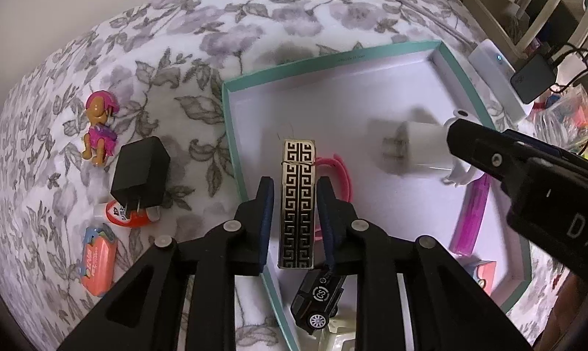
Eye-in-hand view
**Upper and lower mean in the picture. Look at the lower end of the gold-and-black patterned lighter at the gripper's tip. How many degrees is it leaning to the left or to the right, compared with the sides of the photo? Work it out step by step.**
Ends: lower column 297, row 268; upper column 297, row 139
Result: 0 degrees.

